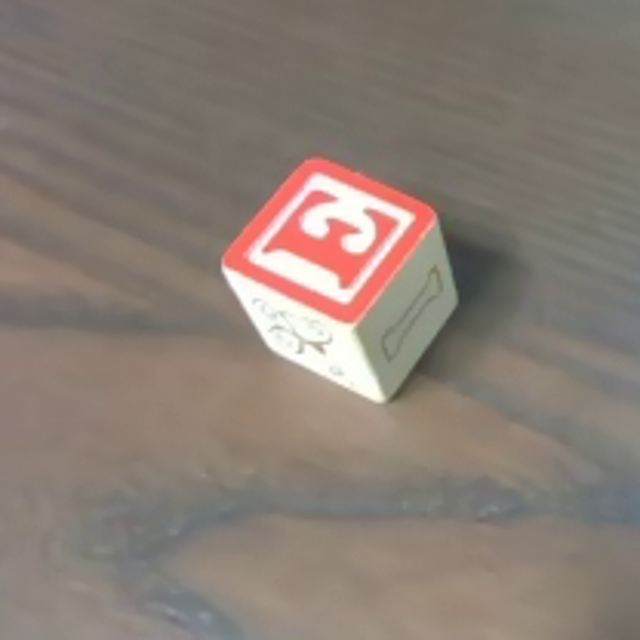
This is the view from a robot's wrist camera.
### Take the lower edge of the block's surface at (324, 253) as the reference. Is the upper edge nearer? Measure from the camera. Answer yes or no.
no

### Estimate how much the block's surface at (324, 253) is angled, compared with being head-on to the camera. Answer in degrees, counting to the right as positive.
-18

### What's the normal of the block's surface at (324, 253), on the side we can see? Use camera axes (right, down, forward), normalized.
(-0.27, -0.50, -0.82)

